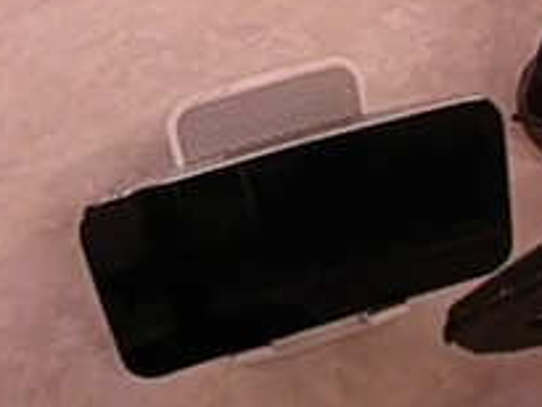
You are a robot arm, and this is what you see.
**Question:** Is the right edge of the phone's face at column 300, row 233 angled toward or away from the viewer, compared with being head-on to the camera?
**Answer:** away

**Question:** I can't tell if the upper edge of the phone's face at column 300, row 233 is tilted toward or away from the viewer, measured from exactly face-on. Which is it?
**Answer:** toward

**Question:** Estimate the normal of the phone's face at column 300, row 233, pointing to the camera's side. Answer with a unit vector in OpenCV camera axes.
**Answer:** (0.23, 0.38, -0.90)

